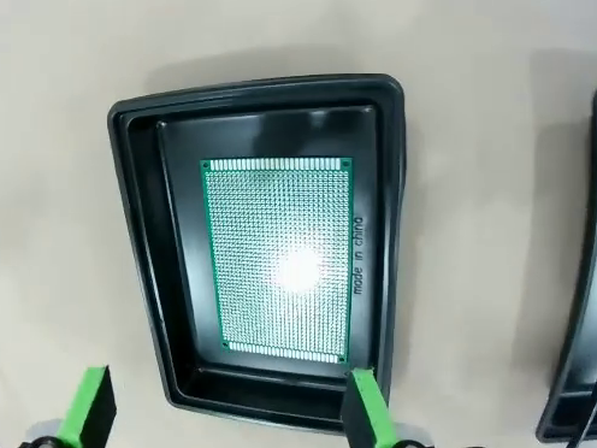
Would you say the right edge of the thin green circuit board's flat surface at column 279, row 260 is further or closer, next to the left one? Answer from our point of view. closer
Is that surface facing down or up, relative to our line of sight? down
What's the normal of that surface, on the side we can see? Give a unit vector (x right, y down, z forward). [-0.20, 0.33, -0.92]
